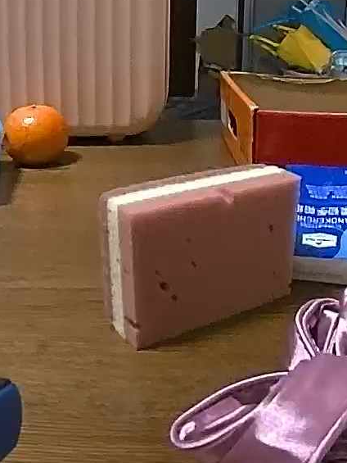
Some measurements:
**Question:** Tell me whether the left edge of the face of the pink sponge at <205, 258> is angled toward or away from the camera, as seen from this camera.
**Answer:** Toward.

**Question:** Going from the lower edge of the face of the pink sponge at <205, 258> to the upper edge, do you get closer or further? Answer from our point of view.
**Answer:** Closer.

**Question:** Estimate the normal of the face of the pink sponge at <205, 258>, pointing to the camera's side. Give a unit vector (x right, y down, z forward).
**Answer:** x=0.54, y=0.31, z=-0.78

